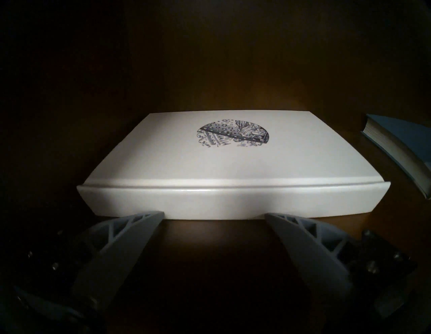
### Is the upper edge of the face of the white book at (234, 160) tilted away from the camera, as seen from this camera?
Yep.

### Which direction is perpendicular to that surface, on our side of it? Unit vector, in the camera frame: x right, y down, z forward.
(-0.03, -0.79, -0.61)

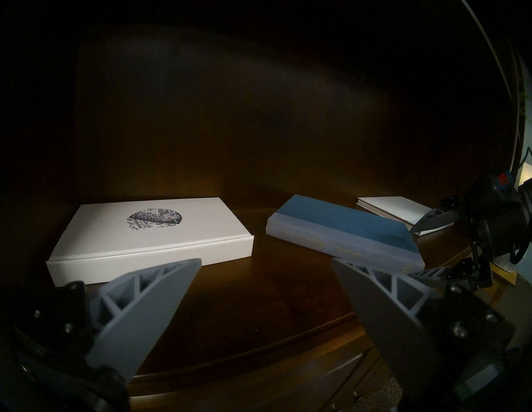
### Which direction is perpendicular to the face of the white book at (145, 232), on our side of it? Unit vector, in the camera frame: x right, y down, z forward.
(0.14, -0.92, -0.36)

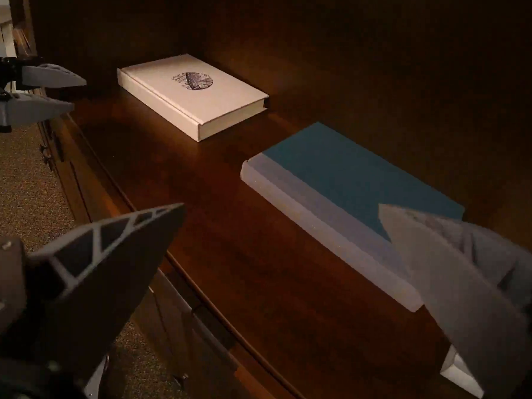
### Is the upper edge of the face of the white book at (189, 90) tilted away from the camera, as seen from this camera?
Yep.

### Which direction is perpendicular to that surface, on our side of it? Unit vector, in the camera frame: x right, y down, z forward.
(0.12, -0.67, -0.74)

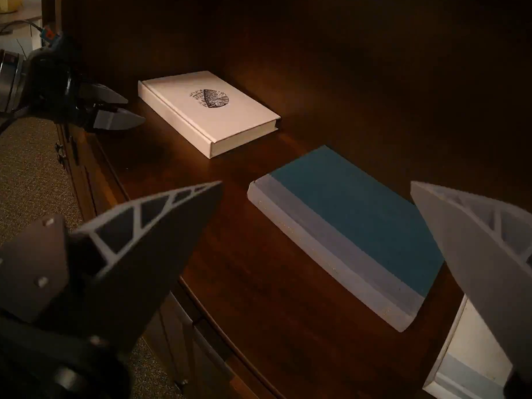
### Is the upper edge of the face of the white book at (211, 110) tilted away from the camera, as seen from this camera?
Yep.

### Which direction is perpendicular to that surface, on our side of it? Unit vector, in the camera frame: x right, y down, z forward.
(0.14, -0.68, -0.72)

